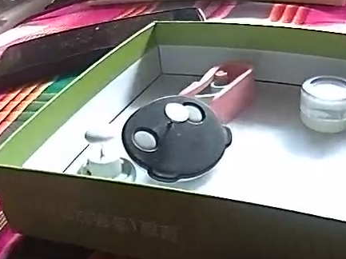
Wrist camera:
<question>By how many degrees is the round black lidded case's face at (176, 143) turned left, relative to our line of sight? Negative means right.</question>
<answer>-16</answer>
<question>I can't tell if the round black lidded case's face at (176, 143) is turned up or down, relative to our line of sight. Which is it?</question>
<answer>Up.</answer>
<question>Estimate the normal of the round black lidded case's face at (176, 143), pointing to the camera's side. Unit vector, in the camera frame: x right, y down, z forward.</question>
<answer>(0.22, -0.59, -0.78)</answer>
